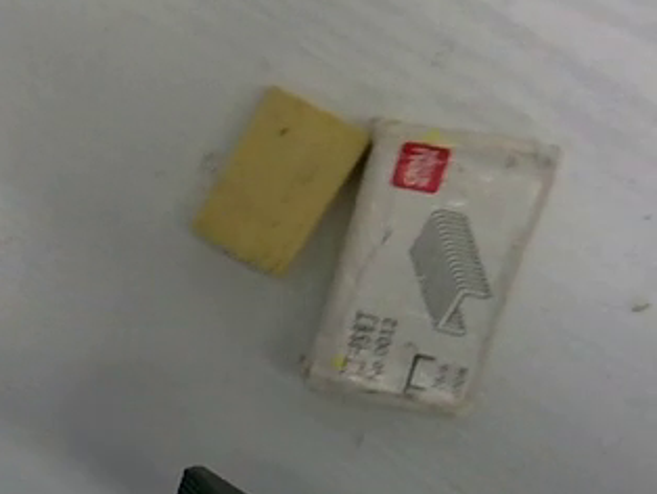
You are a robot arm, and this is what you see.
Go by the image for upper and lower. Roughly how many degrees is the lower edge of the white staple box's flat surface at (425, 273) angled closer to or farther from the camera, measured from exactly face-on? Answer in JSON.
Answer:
{"direction": "farther", "degrees": 10}
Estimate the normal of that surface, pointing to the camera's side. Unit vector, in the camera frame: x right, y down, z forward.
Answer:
x=0.06, y=0.14, z=-0.99
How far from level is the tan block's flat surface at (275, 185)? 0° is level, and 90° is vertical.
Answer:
1°
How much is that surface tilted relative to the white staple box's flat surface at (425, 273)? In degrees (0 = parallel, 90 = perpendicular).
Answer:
3°
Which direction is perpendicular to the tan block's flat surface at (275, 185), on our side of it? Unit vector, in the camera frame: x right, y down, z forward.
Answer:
x=0.01, y=0.11, z=-0.99
